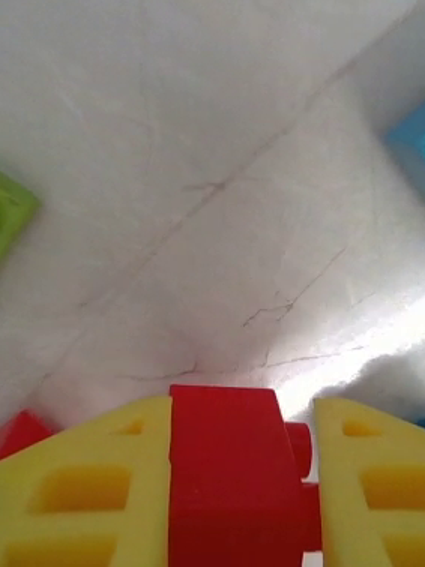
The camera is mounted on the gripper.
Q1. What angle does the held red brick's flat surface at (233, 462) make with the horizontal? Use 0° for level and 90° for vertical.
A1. 87 degrees

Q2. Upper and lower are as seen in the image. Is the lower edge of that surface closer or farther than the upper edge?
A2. closer

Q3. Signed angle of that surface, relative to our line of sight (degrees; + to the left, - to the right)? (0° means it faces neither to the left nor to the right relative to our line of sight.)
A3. -4

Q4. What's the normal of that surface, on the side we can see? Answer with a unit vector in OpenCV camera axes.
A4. (0.03, -0.94, -0.35)

